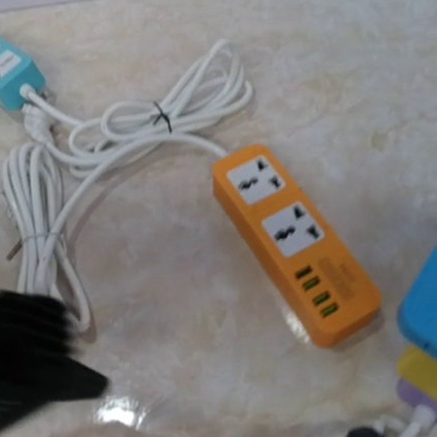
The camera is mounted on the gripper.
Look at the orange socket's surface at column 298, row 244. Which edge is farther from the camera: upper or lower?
the upper edge
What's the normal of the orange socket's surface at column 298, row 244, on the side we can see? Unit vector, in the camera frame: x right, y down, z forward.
x=-0.04, y=-0.51, z=-0.86
